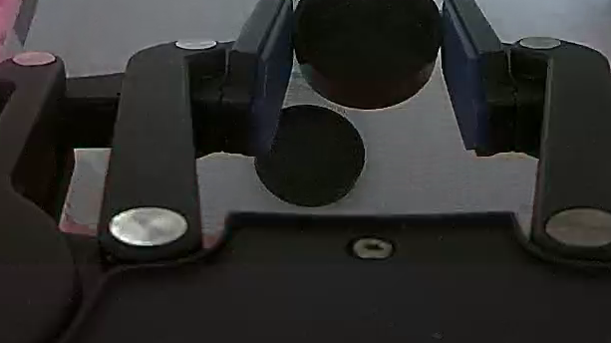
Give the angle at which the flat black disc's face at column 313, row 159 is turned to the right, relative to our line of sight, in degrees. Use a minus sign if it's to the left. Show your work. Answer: Normal (right, down, forward): (0.13, -0.32, -0.94)
Result: 9
